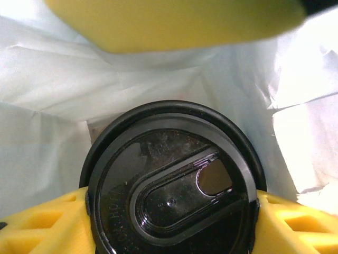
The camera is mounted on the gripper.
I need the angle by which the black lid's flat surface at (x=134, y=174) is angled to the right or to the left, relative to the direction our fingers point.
1 degree to the right.

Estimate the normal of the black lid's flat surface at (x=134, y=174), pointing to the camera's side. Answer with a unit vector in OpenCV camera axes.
(0.00, -0.13, -0.99)

